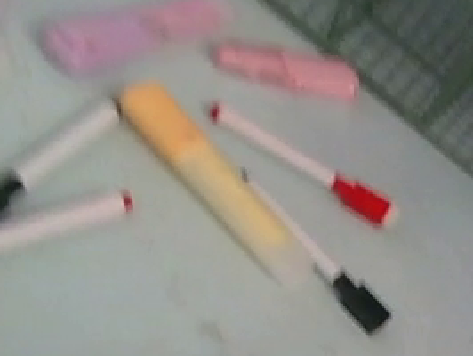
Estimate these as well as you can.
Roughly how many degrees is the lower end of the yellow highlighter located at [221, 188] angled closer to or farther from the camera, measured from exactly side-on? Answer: 17° closer to the camera
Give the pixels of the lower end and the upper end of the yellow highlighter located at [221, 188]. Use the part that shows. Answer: [303, 279] and [130, 86]
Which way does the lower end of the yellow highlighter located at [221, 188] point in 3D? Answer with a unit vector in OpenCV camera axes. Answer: [0.63, 0.73, -0.28]
